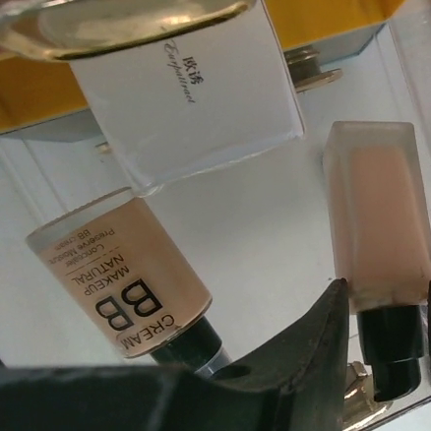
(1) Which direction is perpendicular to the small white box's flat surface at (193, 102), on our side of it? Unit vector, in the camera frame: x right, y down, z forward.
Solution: x=-0.08, y=0.16, z=-0.98
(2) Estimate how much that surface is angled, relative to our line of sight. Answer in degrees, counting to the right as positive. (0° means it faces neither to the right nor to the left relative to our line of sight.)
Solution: -7
